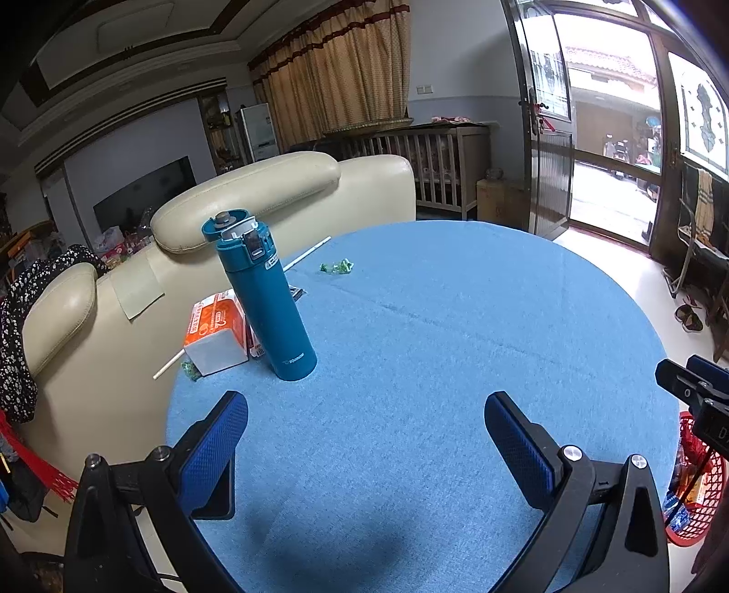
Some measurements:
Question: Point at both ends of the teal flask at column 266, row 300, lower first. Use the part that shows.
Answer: column 302, row 378 and column 235, row 221

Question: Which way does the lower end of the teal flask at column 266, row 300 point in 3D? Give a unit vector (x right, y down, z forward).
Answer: (0.15, 0.80, 0.58)

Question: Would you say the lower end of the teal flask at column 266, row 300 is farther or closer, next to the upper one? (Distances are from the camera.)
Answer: farther

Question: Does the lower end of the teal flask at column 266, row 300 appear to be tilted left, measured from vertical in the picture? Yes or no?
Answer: no

